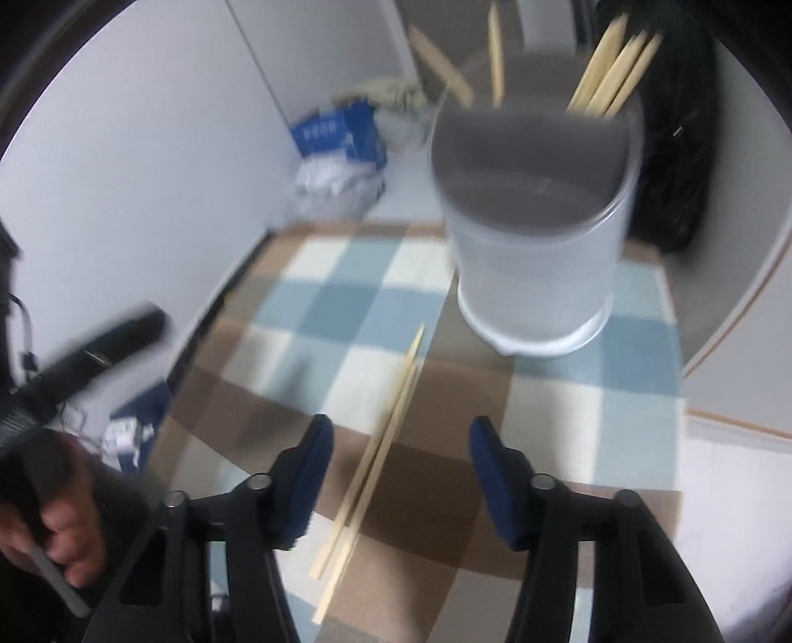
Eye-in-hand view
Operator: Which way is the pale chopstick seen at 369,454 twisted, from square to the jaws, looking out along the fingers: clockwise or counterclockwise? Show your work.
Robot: Ends: upper 424,325; lower 313,578
Axis, lower to upper (right, down, forward): x=0.38, y=-0.79, z=0.49
Fingers: x=0.01, y=-0.19, z=0.98
Result: clockwise
